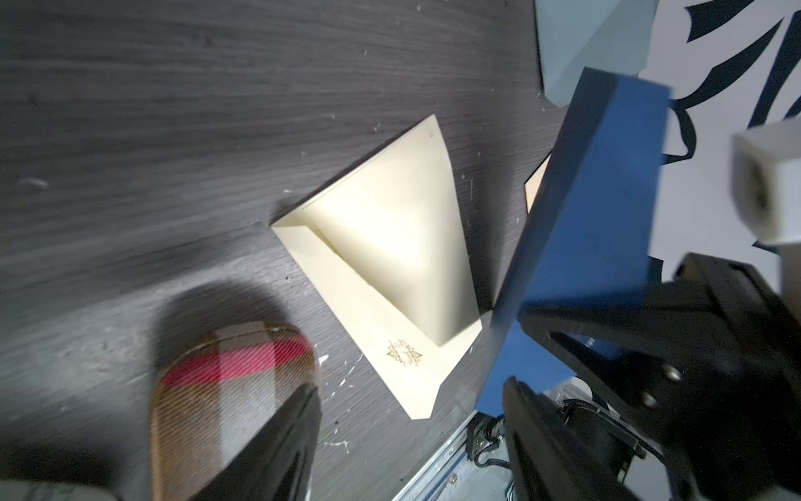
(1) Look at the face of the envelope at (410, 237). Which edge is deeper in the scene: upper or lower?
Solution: lower
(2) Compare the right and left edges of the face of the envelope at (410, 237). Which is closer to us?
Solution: left
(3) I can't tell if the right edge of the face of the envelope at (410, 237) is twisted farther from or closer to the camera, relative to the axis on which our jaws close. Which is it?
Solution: farther
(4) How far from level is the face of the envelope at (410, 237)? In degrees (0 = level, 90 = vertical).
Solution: 1 degree
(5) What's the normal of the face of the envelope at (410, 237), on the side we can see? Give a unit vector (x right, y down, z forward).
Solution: x=0.63, y=0.35, z=-0.69
